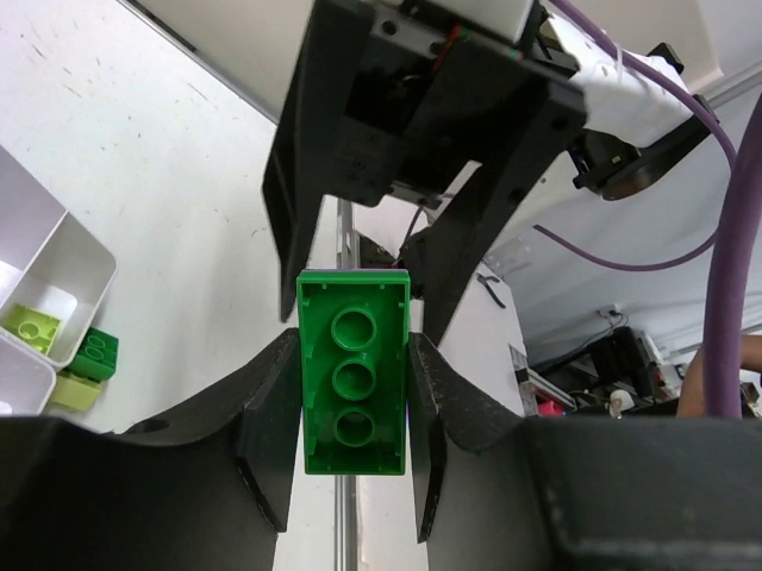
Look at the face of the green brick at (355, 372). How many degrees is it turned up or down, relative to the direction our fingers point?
Up by 38 degrees.

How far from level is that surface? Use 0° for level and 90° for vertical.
66 degrees.

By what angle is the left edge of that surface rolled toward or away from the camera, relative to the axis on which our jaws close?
Away from the camera by 1 degree.

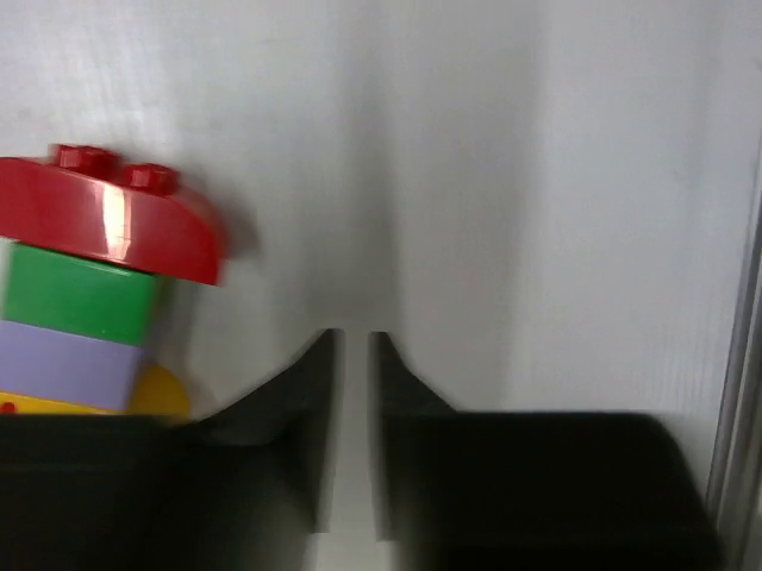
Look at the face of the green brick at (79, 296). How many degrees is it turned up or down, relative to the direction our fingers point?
Up by 35 degrees.

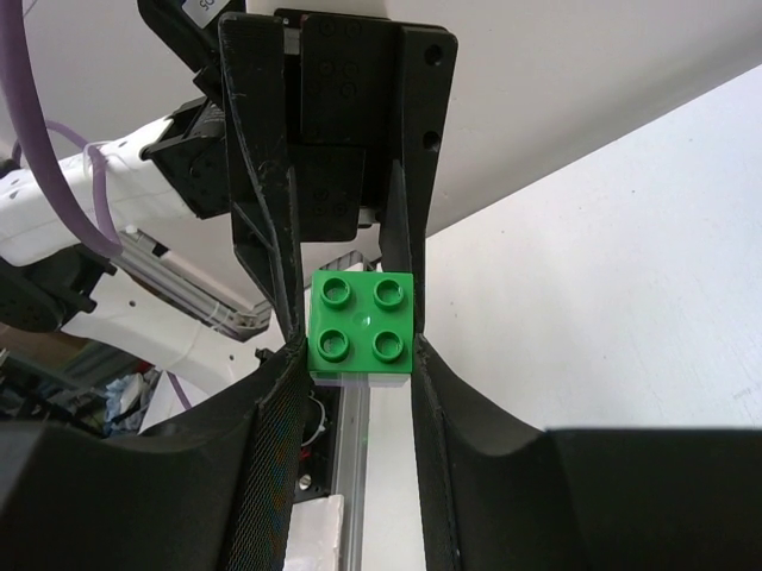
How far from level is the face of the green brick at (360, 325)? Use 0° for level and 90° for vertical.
45 degrees.

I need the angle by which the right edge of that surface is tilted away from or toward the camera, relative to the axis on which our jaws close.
Away from the camera by 3 degrees.

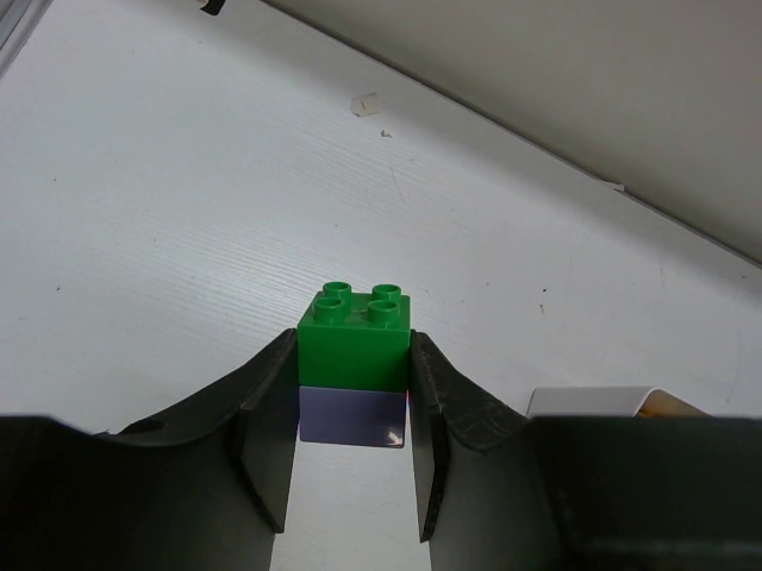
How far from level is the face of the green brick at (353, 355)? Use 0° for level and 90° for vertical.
35 degrees.

